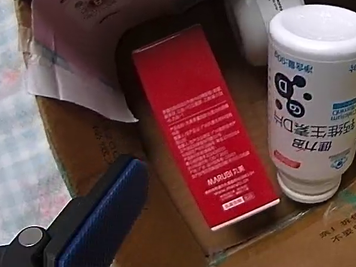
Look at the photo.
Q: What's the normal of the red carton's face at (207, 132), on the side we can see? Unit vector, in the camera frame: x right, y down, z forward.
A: x=-0.13, y=0.09, z=-0.99
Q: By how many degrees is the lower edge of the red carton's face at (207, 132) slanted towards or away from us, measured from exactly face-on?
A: 5 degrees away
